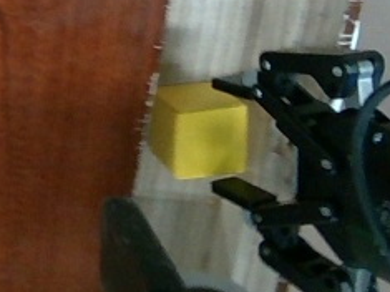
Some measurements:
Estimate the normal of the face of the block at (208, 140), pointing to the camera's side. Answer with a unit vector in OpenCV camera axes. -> (0.38, 0.40, -0.83)
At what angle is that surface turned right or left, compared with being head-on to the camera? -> 26 degrees right.
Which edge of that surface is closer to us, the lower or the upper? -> The upper edge.
